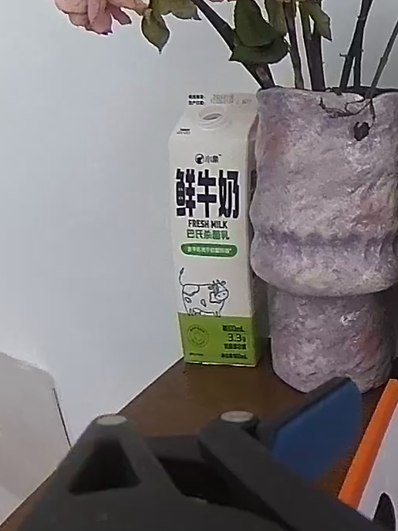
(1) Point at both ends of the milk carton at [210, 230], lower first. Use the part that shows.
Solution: [225, 368] and [208, 92]
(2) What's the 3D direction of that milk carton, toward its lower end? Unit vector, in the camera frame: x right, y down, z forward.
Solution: x=0.09, y=0.96, z=0.27
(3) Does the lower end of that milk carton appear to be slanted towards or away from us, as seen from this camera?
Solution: Away from us.
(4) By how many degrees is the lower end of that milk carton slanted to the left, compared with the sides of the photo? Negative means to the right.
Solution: -4
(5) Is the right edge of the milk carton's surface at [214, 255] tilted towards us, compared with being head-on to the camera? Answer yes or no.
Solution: Yes.
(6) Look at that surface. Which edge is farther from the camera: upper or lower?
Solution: The lower edge.
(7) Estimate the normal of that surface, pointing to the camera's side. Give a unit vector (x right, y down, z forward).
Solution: x=-0.32, y=0.29, z=-0.90
